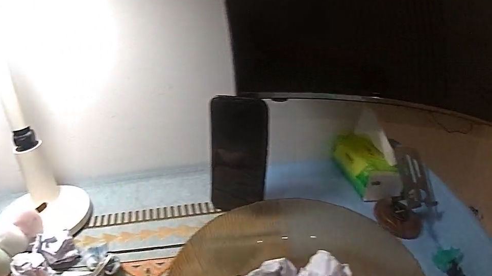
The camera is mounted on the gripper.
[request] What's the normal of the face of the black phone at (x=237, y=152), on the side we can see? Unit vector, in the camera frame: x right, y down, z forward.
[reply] (-0.16, 0.29, -0.94)
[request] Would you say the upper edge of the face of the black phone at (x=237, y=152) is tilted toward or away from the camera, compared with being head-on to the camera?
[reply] toward the camera
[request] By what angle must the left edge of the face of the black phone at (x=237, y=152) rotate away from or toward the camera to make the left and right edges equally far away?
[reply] turn it toward the camera by 12 degrees
